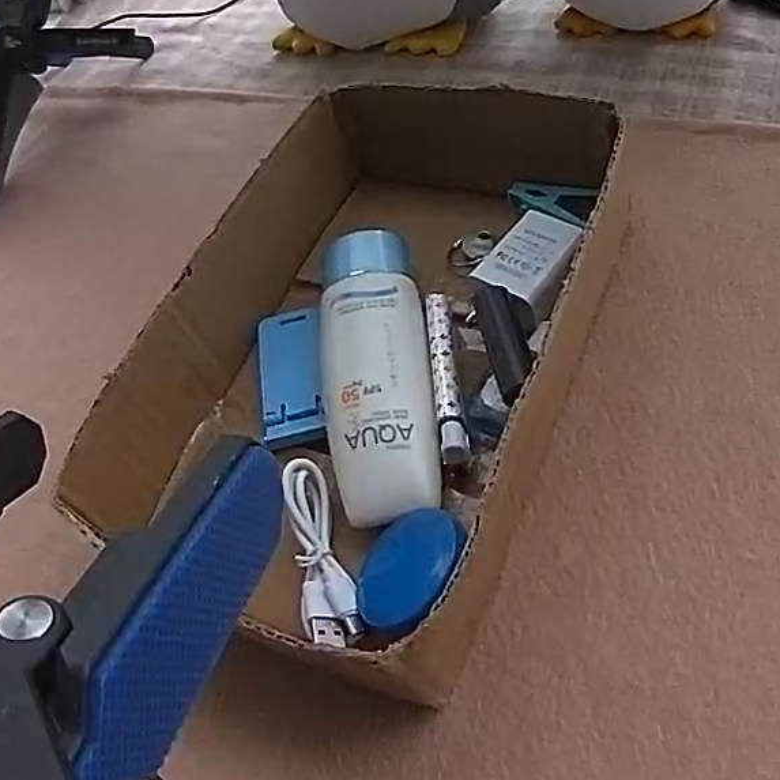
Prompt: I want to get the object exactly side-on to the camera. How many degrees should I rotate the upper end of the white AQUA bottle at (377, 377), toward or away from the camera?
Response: turn it 35 deg toward the camera

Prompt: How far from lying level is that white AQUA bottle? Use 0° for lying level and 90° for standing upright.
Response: 4 deg

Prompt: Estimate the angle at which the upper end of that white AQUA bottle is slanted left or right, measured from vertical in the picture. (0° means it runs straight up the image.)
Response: 7 deg left

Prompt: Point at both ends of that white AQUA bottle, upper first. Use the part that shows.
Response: (361, 230) and (398, 523)

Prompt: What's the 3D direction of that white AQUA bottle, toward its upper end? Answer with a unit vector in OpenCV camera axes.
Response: (-0.11, -0.83, 0.54)

